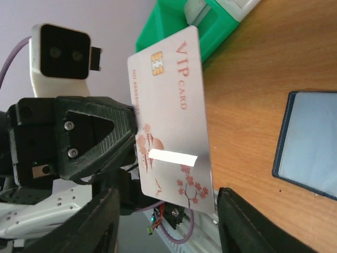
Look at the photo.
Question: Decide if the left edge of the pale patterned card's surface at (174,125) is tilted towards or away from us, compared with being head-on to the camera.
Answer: Away.

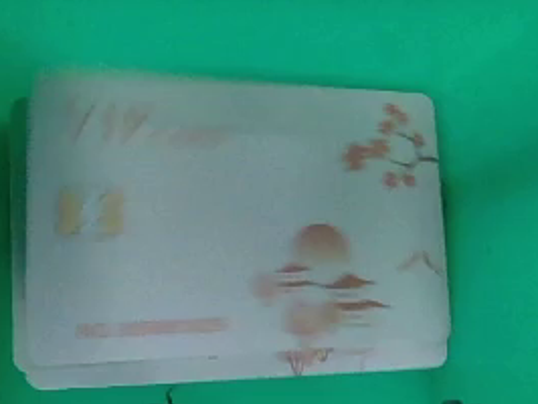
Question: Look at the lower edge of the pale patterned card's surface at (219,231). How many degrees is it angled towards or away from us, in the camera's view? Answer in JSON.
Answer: {"direction": "towards", "degrees": 4}

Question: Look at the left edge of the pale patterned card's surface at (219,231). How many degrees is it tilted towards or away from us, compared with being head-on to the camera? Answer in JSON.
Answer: {"direction": "towards", "degrees": 5}

